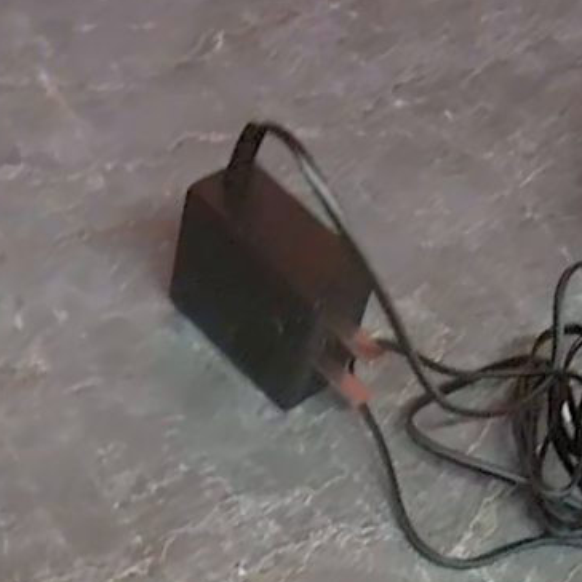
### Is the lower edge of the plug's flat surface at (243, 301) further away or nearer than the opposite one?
Further away

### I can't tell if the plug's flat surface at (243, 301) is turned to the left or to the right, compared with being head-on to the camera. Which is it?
Left

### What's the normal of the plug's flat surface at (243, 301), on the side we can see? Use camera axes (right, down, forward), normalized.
x=-0.66, y=0.30, z=-0.69

